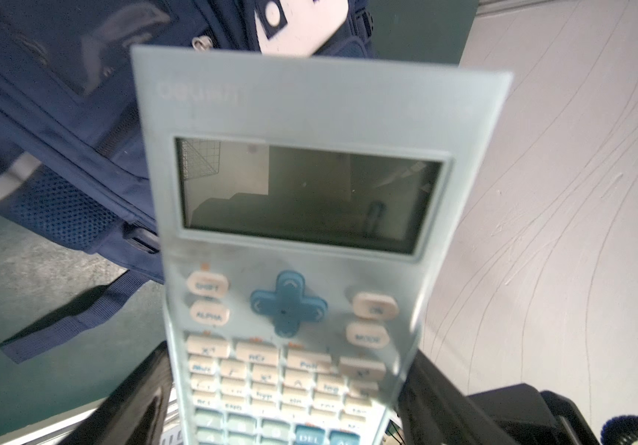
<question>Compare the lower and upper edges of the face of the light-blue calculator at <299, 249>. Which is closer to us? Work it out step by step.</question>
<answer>Normal (right, down, forward): x=0.05, y=0.38, z=-0.92
Result: The upper edge</answer>
